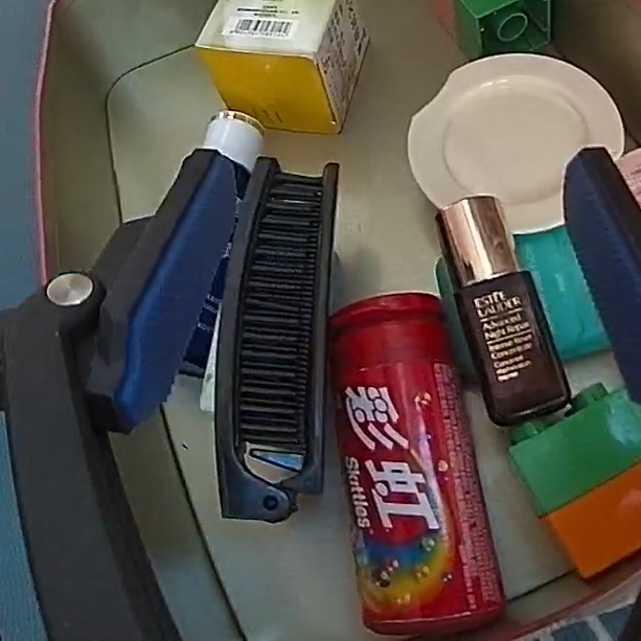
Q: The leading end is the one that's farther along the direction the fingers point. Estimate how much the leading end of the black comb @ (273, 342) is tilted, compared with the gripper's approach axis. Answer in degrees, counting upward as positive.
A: 28
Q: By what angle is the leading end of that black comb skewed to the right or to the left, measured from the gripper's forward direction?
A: To the left by 2 degrees.
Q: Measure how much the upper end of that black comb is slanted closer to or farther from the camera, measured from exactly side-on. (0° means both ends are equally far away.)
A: Farther from the camera by 18 degrees.
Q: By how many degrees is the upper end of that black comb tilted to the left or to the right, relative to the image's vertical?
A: To the right by 3 degrees.
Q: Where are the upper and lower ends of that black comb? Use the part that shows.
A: (286, 158) and (266, 523)
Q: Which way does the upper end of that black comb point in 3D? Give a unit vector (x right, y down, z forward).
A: (0.03, -0.95, 0.32)
